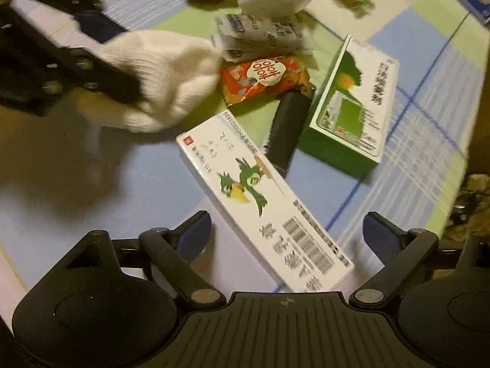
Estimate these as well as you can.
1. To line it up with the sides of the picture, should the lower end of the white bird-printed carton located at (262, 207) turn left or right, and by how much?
turn it 37° left
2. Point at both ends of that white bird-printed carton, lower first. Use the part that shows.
(330, 291) and (199, 120)
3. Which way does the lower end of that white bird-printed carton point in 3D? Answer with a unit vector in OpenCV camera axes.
x=0.59, y=0.79, z=-0.16
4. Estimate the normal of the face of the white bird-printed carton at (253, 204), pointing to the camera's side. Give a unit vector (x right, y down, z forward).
x=0.00, y=-0.19, z=-0.98
